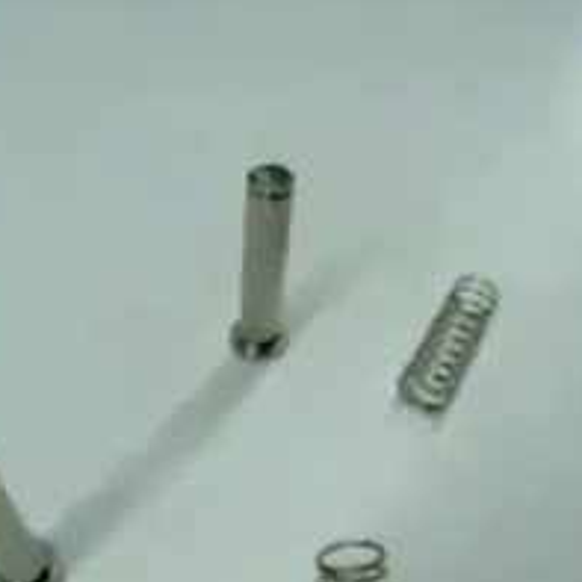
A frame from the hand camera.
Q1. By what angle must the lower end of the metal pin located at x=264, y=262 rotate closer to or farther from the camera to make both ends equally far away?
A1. turn it 41 degrees closer to the camera

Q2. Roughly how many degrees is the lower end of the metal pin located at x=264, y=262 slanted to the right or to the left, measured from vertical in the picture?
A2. 5 degrees to the left

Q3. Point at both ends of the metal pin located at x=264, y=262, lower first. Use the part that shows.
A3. x=256, y=359 and x=274, y=166

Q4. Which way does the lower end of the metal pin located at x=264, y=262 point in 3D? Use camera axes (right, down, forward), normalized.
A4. x=-0.10, y=0.73, z=0.67

